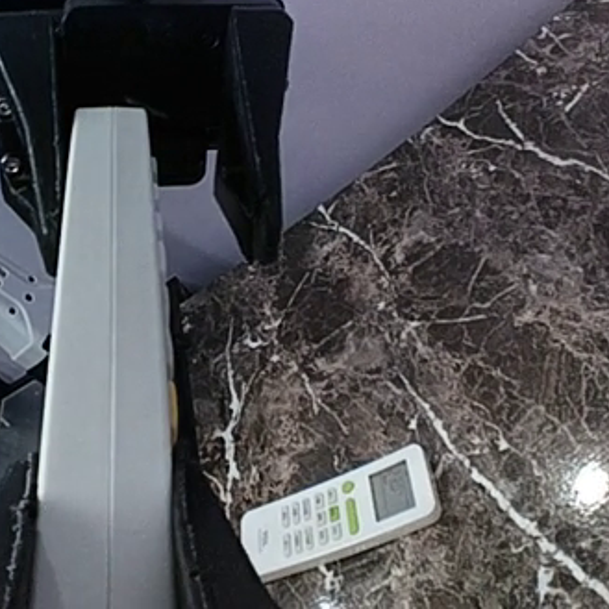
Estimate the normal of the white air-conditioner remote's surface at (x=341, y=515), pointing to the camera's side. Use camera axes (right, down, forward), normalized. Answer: (-0.49, -0.59, -0.64)
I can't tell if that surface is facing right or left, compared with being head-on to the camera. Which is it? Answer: Left
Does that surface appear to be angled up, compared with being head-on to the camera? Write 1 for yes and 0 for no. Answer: 1
